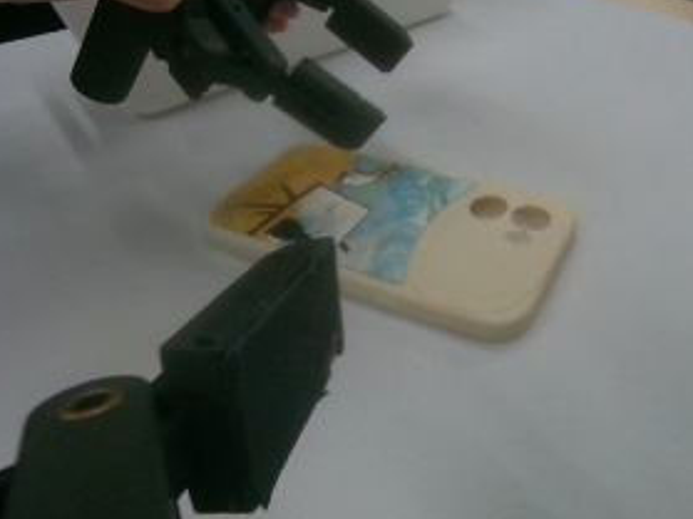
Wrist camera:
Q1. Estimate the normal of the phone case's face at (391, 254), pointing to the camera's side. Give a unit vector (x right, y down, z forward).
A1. x=-0.24, y=-0.63, z=-0.74

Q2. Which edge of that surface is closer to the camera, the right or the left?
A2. the right edge

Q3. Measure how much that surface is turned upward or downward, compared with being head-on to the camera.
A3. 40 degrees upward

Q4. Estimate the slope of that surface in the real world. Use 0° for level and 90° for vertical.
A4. 5 degrees

